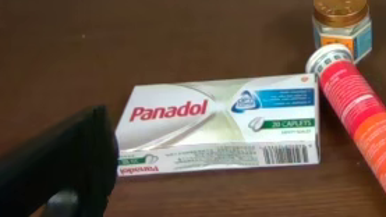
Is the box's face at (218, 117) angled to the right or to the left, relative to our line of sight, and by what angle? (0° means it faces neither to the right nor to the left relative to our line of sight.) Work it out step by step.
Normal (right, down, forward): (-0.27, -0.63, -0.73)
Result: Left by 17 degrees
